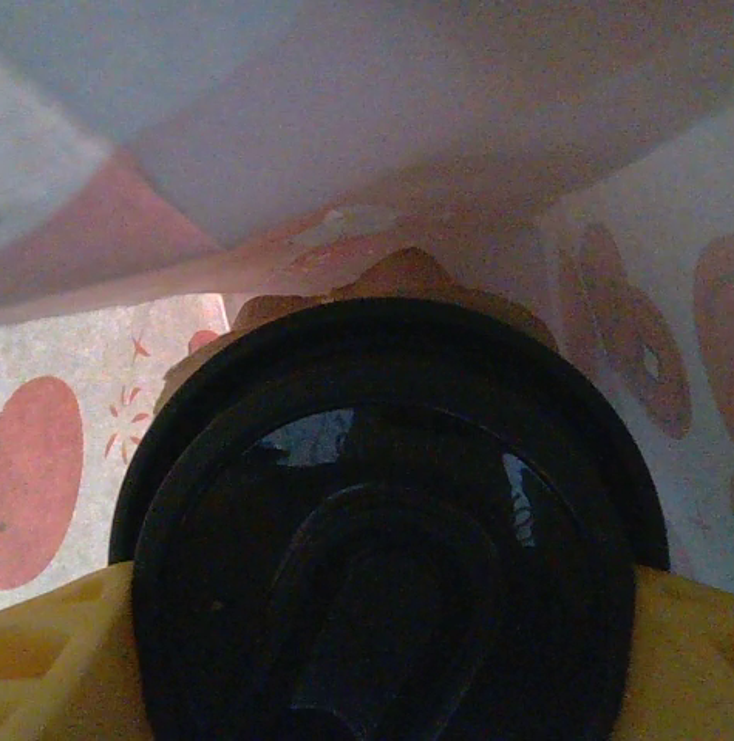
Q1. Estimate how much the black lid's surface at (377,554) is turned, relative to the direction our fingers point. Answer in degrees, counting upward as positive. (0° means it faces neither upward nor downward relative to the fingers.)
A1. 25

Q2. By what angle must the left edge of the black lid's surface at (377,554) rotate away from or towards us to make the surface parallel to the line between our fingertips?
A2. Turn it 2° towards us

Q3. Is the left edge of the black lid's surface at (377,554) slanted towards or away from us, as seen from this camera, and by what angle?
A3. 3° away from us

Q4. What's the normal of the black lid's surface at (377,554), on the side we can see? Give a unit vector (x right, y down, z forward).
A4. (-0.06, 0.01, -1.00)

